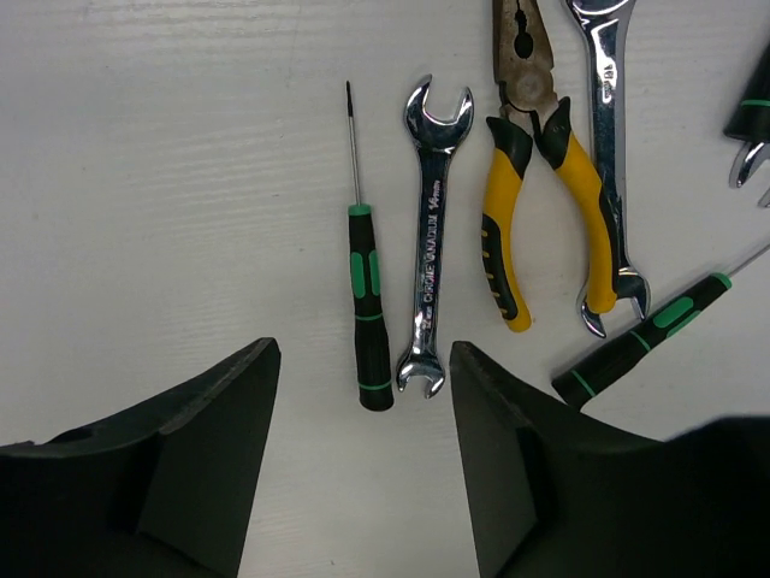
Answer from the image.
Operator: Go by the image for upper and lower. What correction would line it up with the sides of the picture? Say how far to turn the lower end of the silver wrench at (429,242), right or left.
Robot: turn it 4 degrees right
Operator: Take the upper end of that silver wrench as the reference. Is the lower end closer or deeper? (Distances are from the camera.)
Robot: deeper
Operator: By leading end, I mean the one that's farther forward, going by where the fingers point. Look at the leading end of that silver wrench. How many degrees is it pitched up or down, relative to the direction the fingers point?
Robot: 62 degrees up
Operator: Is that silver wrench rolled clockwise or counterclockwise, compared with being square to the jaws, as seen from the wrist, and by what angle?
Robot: 1 degree clockwise
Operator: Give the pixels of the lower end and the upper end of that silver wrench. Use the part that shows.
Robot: (419,397) and (440,75)
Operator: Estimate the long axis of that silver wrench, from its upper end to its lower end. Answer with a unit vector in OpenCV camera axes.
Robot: x=-0.03, y=0.93, z=0.36
